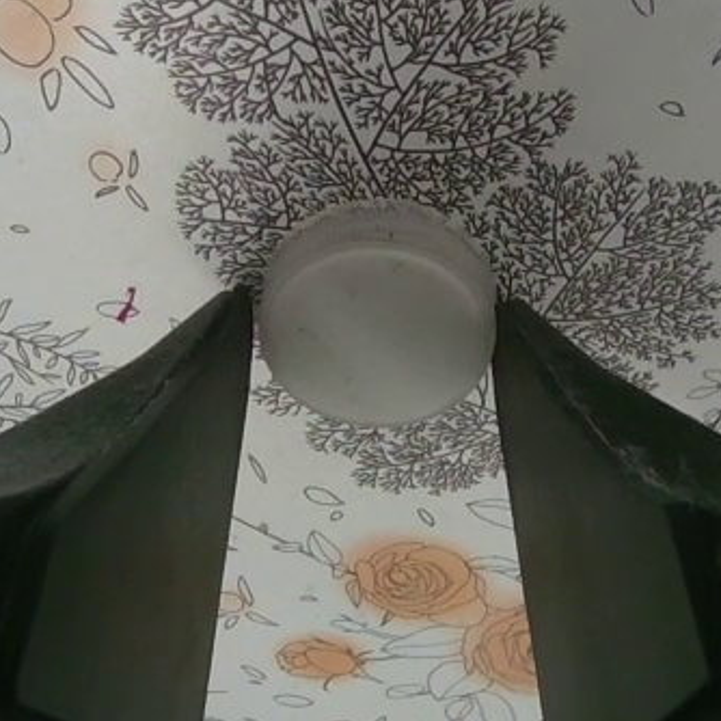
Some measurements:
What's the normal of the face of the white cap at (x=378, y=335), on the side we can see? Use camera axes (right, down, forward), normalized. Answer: [-0.07, 0.54, -0.84]
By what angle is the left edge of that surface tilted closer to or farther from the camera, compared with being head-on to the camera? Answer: Farther by 3 deg.
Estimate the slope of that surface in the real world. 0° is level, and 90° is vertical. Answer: 9 deg.
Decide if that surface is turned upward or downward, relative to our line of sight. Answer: Down.
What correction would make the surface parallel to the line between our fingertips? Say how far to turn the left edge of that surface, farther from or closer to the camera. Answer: Turn it closer to the camera by 3 deg.
